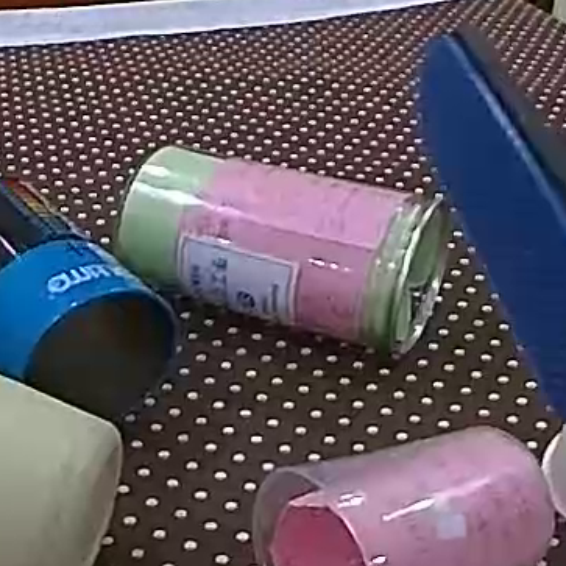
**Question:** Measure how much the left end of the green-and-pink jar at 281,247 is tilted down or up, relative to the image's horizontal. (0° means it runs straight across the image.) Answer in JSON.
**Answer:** {"direction": "up", "degrees": 15}

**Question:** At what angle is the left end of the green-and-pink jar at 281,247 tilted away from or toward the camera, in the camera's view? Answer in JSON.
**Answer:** {"direction": "away", "degrees": 21}

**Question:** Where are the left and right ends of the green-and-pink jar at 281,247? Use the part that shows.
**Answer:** 122,201 and 441,285

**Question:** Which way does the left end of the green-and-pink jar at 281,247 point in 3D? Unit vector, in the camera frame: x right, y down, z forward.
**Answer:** [-0.90, -0.28, 0.33]

